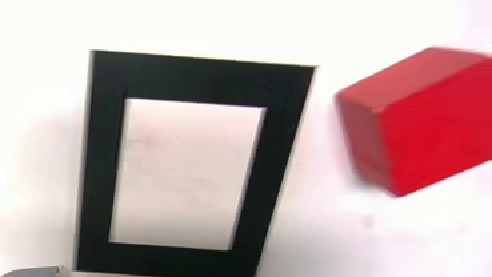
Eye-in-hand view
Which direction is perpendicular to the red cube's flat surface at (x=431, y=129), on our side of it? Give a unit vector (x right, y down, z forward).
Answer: x=0.20, y=0.21, z=-0.96
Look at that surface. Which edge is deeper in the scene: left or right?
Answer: Right.
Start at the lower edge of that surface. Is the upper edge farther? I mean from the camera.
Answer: No.
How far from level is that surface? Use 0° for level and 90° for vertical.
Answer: 4 degrees.
